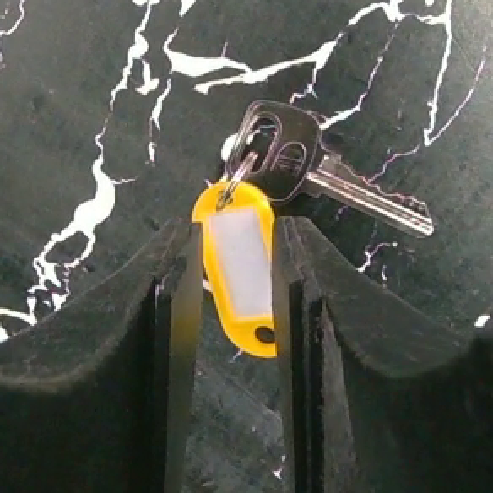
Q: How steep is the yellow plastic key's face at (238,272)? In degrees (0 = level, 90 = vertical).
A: 4°
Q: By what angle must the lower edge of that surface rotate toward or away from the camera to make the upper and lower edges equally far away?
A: turn it 25° toward the camera
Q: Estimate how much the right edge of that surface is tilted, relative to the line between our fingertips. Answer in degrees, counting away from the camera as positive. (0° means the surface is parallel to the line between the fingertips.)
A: -13
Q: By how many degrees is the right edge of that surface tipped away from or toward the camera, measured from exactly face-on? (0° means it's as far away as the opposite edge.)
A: 13° toward
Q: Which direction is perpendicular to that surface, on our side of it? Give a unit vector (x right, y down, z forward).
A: (-0.20, 0.38, -0.90)
